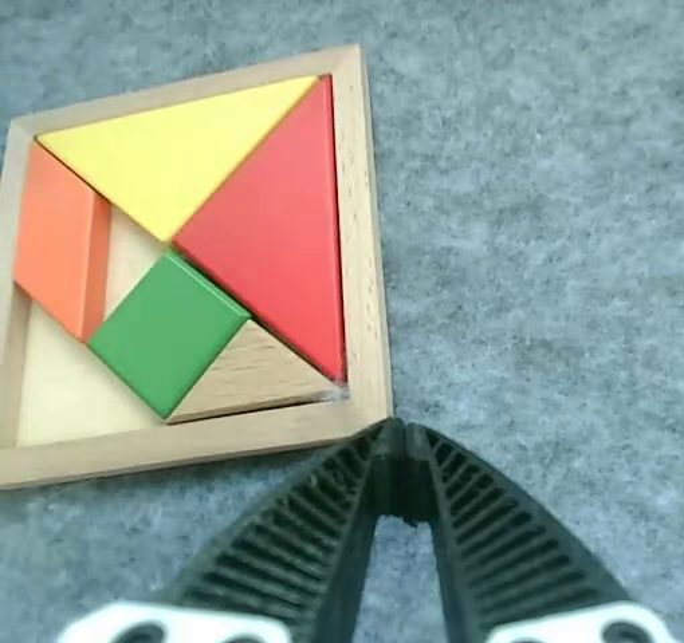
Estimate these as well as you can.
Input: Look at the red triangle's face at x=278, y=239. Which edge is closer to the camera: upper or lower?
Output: Lower
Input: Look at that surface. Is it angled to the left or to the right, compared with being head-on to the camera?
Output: Left
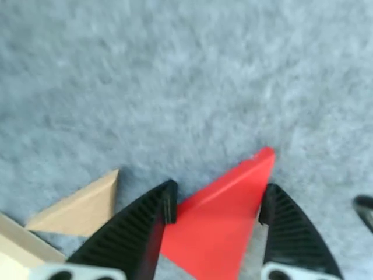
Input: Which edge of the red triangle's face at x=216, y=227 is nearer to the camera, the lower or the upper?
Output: Upper
